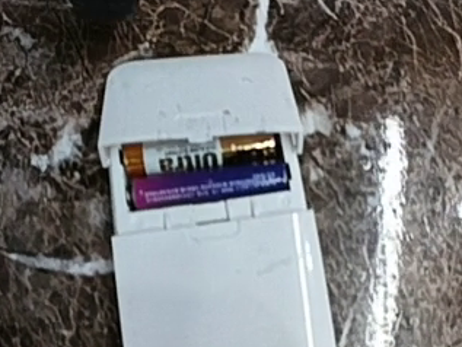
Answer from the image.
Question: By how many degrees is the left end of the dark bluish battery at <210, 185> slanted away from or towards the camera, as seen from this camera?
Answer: Towards by 2 degrees.

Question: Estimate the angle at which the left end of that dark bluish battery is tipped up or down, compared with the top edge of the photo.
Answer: Down by 7 degrees.

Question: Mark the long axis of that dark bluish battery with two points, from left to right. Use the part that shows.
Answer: <131, 195> and <289, 176>

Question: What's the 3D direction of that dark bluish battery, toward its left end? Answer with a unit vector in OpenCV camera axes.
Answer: (-0.99, 0.12, -0.07)

